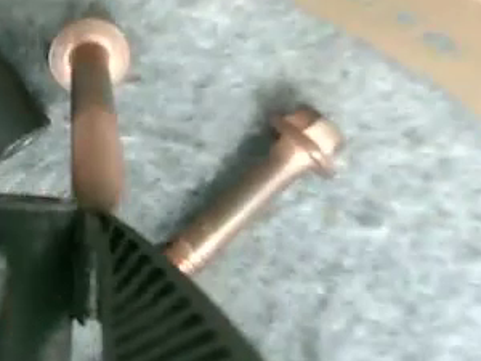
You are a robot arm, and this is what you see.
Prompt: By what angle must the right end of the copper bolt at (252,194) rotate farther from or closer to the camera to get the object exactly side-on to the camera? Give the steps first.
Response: Ends: right (330,120); left (176,266)
Axis, left to right (right, down, forward): (0.71, -0.70, 0.04)
Result: Turn it 2° closer to the camera

